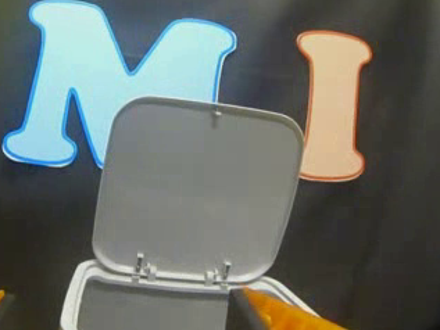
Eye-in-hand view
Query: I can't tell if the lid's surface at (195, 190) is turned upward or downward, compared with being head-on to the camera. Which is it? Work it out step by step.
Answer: Normal (right, down, forward): [0.29, 0.22, -0.93]
Result: down
